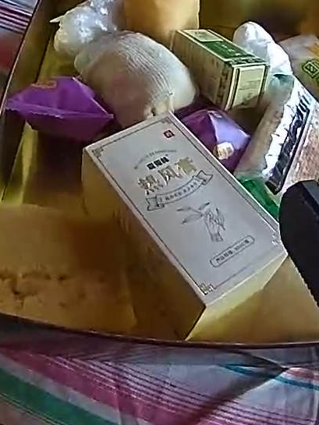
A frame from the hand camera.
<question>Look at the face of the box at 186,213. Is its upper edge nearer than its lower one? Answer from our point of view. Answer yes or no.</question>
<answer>No.</answer>
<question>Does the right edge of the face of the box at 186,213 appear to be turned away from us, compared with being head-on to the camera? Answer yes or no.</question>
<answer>Yes.</answer>
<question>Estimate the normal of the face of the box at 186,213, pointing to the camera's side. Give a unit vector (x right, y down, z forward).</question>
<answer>x=0.14, y=-0.53, z=-0.83</answer>
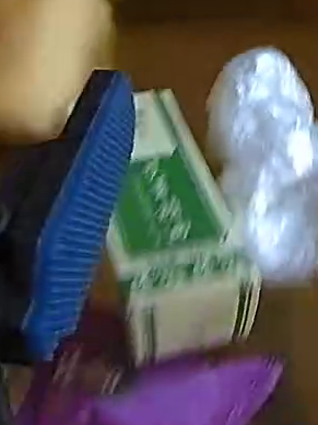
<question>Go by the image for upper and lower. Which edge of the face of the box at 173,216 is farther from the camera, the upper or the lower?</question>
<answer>Upper.</answer>
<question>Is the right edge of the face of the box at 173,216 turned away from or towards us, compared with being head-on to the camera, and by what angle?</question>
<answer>Away by 1 degree.</answer>
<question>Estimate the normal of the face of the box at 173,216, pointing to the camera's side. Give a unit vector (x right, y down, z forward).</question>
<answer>x=0.00, y=-0.61, z=-0.79</answer>
